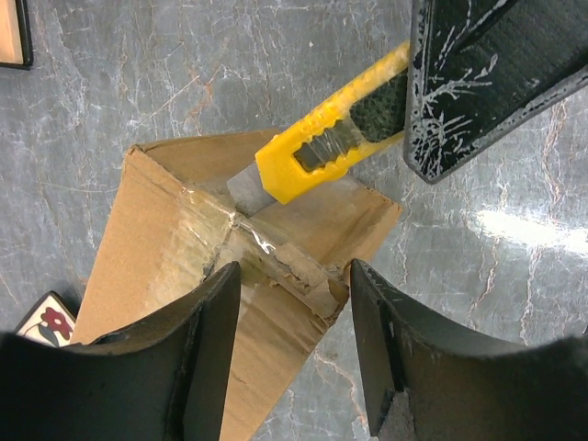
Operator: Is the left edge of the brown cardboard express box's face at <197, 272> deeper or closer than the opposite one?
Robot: Deeper.
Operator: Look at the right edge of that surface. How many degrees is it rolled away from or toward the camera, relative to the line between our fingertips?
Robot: Toward the camera by 19 deg.
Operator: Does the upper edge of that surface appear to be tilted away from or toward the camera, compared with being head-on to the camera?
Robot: Toward the camera.
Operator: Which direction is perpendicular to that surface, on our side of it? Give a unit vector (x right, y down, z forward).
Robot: (-0.35, 0.25, -0.90)
